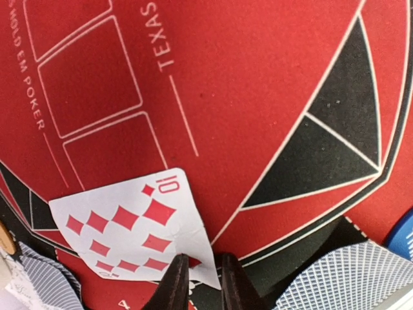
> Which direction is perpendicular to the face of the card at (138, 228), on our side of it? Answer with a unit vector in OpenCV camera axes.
(-0.13, 0.33, -0.94)
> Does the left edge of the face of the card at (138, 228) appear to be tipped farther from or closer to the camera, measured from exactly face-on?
farther from the camera
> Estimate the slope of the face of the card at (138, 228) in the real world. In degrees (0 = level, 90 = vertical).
2 deg
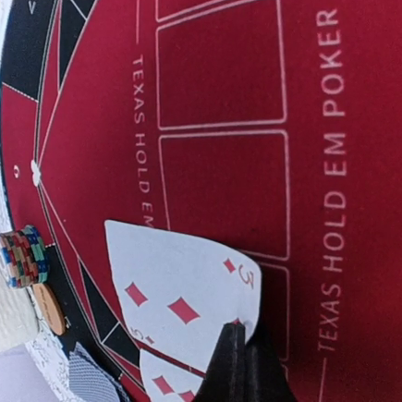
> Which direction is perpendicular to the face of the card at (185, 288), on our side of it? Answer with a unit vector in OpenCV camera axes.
(-0.65, 0.20, -0.73)
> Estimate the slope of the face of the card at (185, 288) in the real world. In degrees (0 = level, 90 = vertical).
2 deg
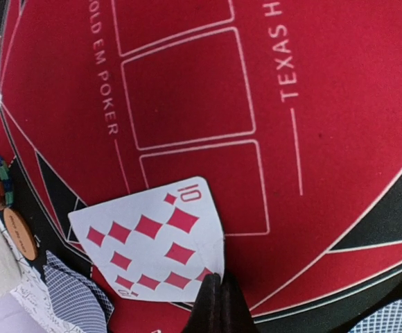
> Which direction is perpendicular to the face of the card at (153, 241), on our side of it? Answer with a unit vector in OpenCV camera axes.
(-0.33, 0.27, -0.90)
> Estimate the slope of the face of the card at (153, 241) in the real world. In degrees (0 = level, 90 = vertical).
1 deg
